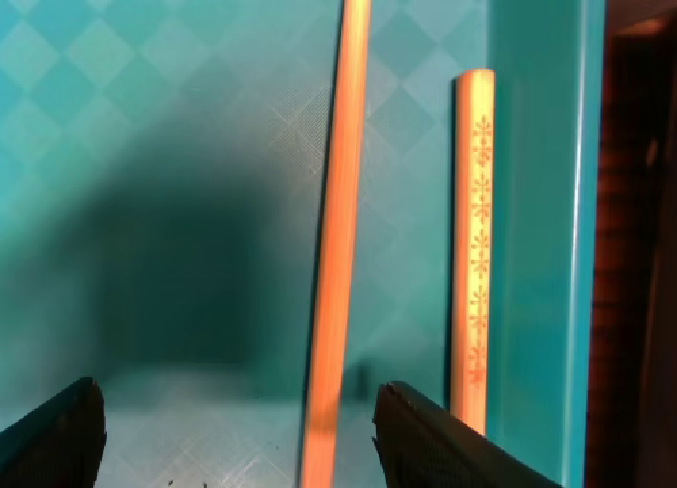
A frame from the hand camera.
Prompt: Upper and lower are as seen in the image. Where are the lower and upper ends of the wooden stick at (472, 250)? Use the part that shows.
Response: (467, 431) and (475, 69)

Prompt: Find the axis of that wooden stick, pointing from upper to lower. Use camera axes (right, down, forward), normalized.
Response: x=0.00, y=1.00, z=0.08

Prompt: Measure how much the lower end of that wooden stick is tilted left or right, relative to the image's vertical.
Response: 1° left

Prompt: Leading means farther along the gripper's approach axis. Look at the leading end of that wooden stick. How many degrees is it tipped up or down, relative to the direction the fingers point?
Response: 70° up

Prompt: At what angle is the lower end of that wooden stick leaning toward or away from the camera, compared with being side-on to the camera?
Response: 6° away from the camera

